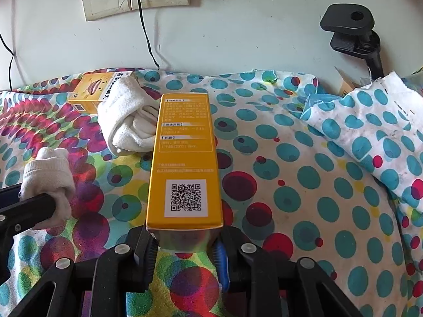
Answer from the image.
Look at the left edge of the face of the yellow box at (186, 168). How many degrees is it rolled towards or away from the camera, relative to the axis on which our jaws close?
2 degrees away from the camera
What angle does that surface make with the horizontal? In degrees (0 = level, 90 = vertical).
7 degrees
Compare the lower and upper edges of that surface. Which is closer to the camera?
The lower edge
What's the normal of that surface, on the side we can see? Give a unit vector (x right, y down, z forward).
x=0.09, y=-0.59, z=-0.80
